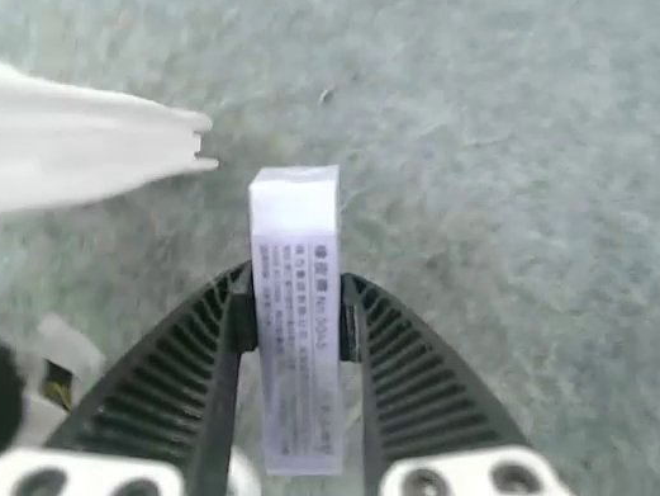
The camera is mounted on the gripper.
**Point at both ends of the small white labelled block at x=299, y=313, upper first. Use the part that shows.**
x=293, y=166 and x=305, y=477

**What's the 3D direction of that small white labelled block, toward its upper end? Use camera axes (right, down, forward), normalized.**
(-0.02, -0.94, -0.34)

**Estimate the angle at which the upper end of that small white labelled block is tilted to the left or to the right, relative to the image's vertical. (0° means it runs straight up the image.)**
Left by 2°.

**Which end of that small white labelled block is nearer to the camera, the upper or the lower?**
Upper.

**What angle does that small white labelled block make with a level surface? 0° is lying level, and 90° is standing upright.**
43°.

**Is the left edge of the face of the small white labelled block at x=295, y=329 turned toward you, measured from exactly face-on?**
No.

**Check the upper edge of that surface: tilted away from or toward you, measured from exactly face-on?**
Toward.

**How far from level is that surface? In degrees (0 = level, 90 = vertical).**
44°.

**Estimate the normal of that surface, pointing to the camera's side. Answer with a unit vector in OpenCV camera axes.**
(-0.11, 0.35, -0.93)

